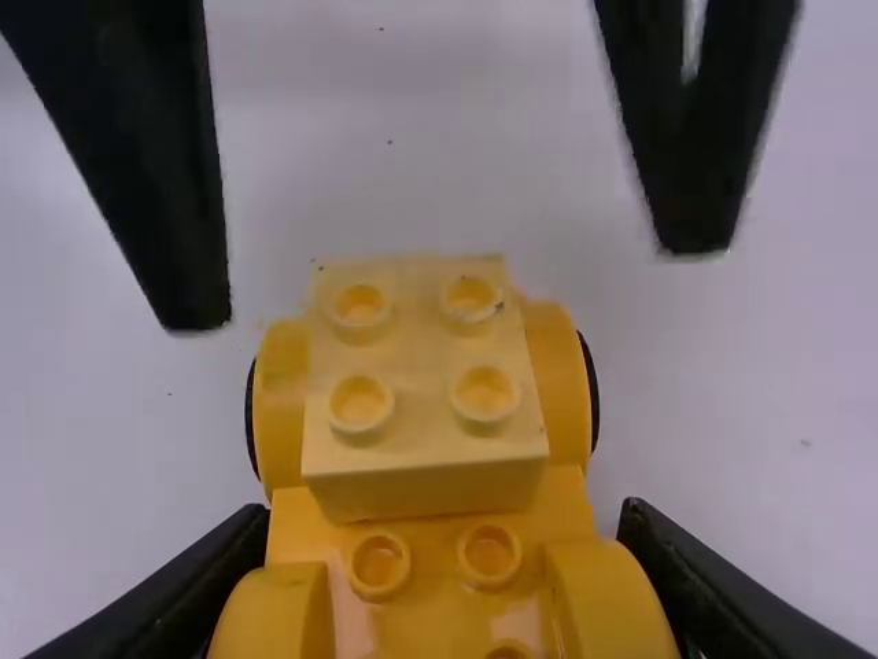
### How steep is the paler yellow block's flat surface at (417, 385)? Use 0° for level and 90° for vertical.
10°.

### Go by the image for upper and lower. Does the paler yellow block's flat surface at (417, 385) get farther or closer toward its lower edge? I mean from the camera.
Closer.

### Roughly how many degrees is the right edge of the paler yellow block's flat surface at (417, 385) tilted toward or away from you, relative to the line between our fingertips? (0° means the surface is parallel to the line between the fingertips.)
3° toward me.

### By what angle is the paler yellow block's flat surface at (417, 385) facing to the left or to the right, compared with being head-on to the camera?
6° to the left.

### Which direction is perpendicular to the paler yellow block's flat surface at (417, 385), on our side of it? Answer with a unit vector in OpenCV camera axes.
(-0.06, -0.50, -0.86)

